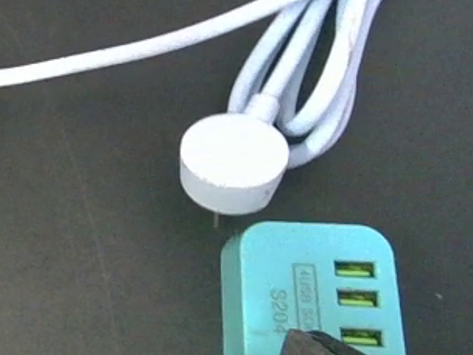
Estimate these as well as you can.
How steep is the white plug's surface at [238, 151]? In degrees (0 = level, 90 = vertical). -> 9 deg
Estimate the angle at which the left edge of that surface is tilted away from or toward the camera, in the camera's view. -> 5 deg toward the camera
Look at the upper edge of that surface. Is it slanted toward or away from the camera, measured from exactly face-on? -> away from the camera
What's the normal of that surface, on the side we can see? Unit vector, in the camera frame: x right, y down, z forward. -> [0.08, -0.36, -0.93]
